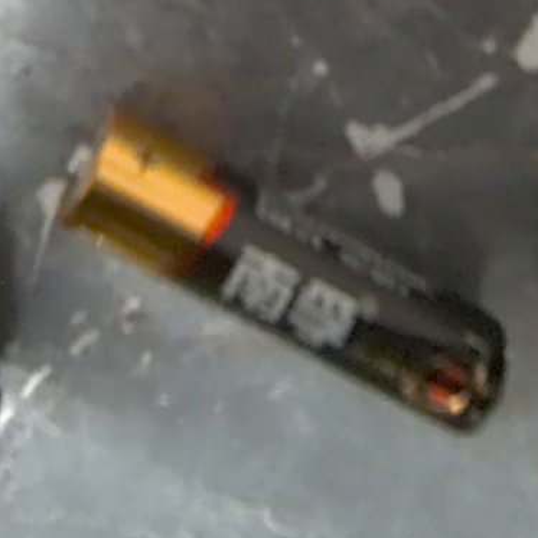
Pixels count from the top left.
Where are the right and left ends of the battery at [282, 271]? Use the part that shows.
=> [498, 398] and [82, 155]
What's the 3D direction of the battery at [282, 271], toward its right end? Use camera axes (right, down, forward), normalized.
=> [0.85, 0.42, 0.33]
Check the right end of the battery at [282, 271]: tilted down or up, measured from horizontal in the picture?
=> Down
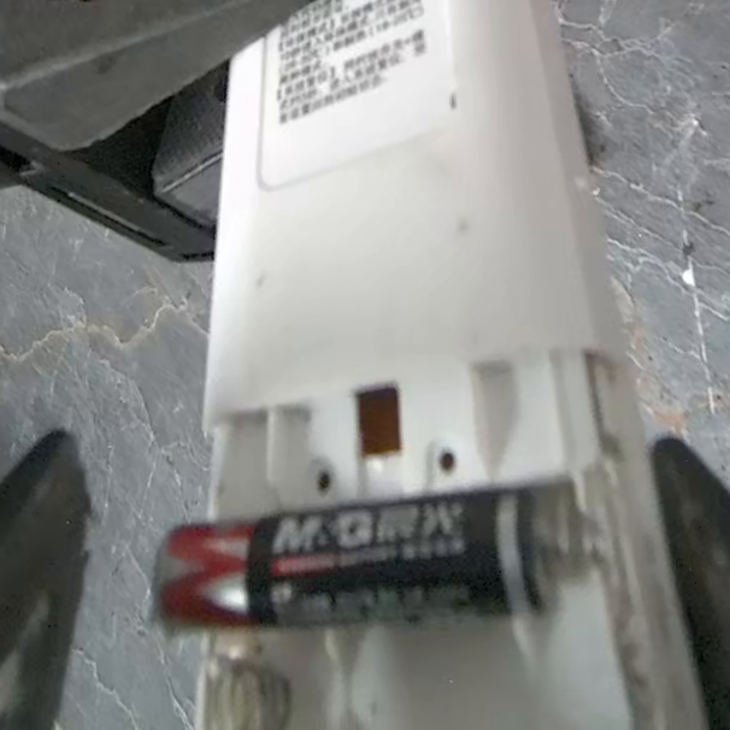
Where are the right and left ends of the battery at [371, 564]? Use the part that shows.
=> [585, 542] and [154, 586]
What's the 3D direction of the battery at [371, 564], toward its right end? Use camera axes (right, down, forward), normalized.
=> [0.92, -0.14, -0.37]
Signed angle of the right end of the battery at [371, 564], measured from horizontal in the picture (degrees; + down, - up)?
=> -6
